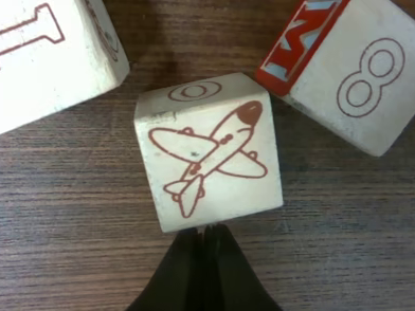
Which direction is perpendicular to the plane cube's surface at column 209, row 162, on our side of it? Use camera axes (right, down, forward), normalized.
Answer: x=0.12, y=0.36, z=-0.93
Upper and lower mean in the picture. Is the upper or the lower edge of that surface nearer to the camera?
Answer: Upper.
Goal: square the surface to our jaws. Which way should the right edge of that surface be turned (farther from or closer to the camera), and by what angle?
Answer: Turn it 7 degrees closer to the camera.
